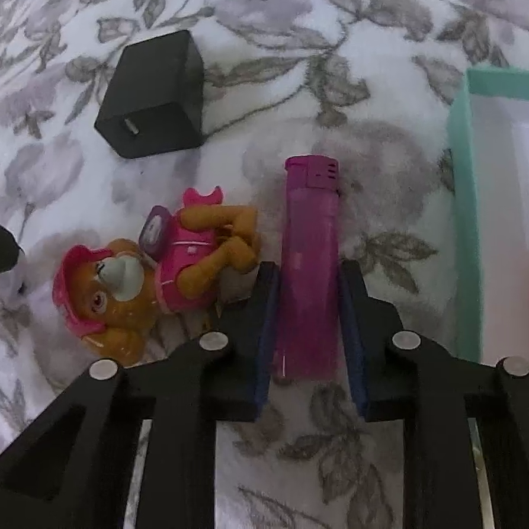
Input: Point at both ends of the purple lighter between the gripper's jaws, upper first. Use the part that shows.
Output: <313, 155> and <306, 382>
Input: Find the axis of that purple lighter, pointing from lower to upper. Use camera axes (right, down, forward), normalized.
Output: x=0.06, y=-0.98, z=0.17
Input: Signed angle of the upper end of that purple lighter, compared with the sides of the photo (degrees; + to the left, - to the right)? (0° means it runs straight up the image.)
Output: -2
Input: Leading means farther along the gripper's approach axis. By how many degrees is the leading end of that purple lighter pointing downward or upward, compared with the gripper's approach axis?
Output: 51° upward
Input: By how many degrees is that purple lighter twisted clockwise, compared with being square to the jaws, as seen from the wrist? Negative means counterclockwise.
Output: 2
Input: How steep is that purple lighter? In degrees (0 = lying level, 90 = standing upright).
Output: 1°
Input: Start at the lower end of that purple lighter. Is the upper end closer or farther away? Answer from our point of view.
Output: farther away
